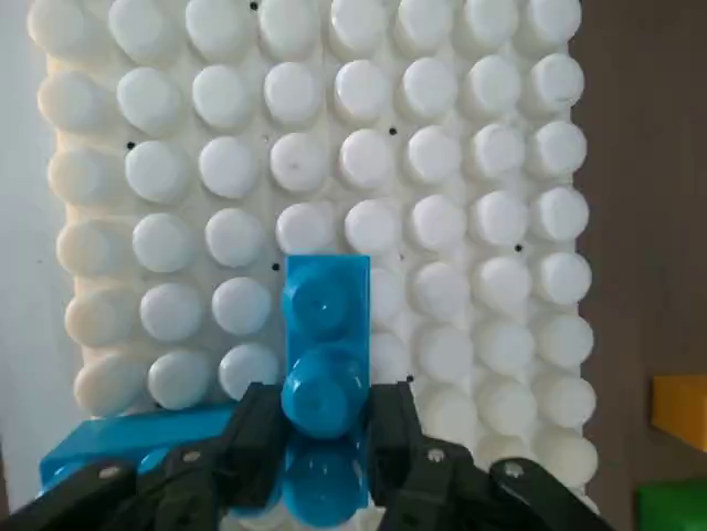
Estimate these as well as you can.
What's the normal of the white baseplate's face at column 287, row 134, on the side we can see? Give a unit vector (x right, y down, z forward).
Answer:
(0.09, 0.05, -0.99)
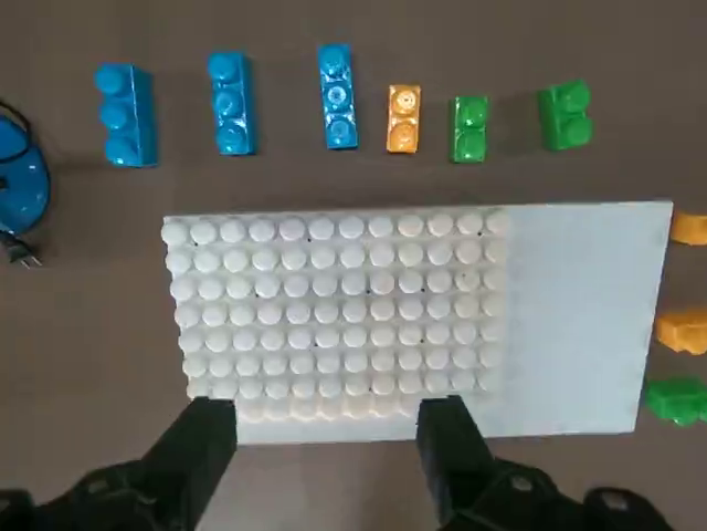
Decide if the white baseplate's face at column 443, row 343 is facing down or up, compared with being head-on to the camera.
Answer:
down
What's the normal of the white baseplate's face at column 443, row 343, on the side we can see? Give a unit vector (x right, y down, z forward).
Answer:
(0.06, 0.24, -0.97)
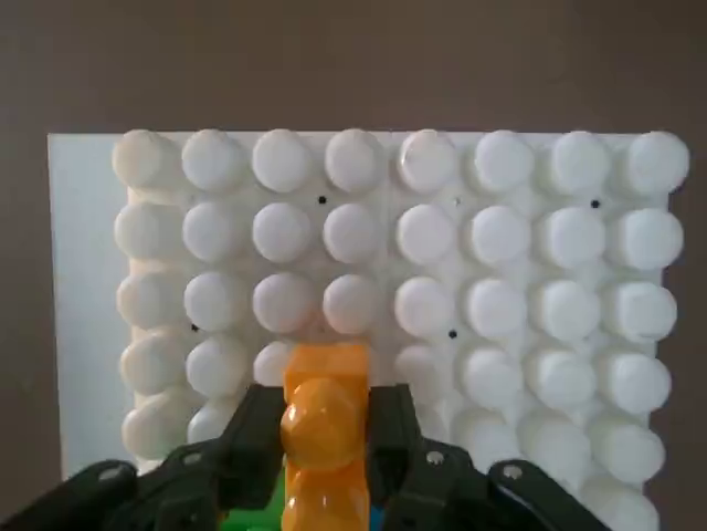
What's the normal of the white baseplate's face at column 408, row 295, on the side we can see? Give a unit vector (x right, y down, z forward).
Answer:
(-0.07, 0.09, -0.99)
